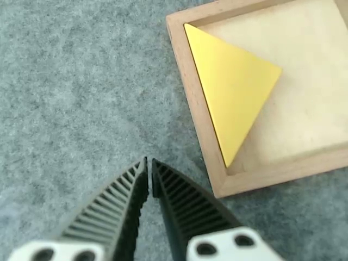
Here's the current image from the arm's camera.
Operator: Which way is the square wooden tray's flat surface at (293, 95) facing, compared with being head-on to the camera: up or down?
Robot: Up.
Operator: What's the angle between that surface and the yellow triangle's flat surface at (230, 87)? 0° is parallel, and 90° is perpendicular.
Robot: 1°.
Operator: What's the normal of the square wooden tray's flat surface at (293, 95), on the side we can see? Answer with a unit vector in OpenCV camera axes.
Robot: (-0.10, -0.21, -0.97)
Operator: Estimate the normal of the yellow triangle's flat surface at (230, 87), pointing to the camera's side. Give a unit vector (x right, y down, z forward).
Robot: (-0.11, -0.20, -0.97)
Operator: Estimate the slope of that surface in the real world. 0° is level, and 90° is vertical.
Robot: 1°.
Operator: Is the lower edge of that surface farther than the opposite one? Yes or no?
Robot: No.
